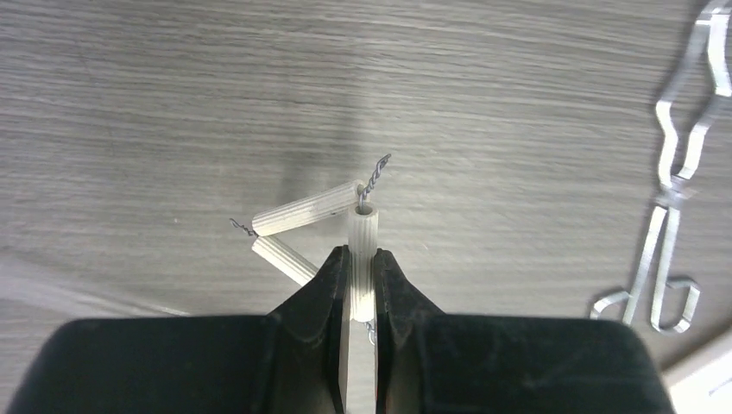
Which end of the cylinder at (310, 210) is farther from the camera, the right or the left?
Left
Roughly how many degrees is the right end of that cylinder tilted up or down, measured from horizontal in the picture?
19° up
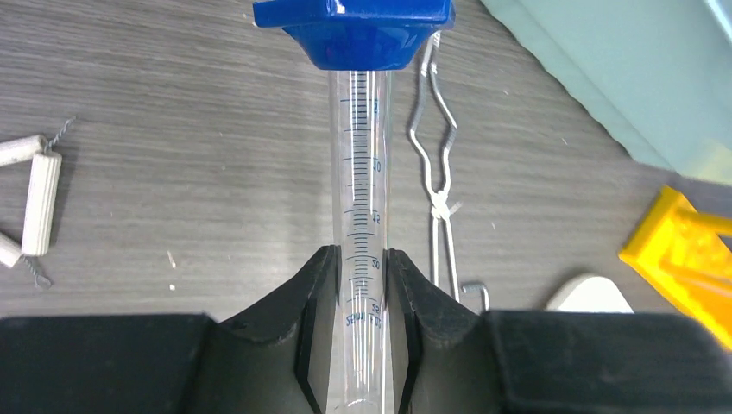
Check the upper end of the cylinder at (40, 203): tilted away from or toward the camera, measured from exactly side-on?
Toward
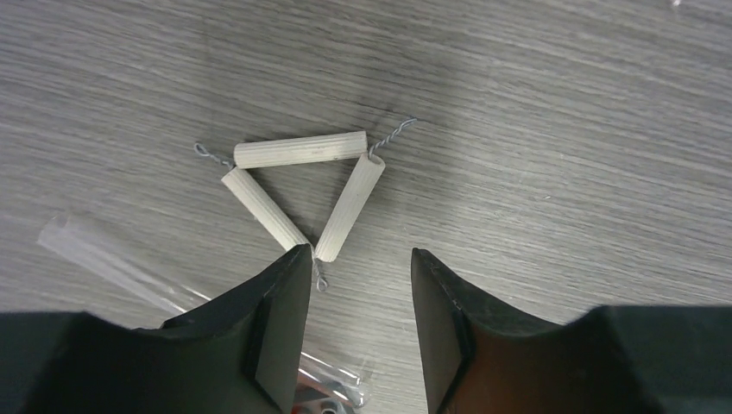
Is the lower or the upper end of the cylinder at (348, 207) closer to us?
Upper
